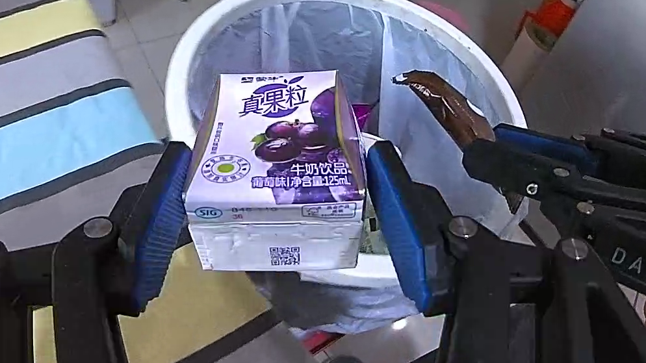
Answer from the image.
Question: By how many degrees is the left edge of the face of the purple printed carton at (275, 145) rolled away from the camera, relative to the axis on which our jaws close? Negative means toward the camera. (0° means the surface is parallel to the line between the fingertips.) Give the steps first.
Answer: Normal (right, down, forward): x=0.05, y=-0.67, z=-0.74
Line between the fingertips: x=0.99, y=-0.02, z=0.11
Result: 1

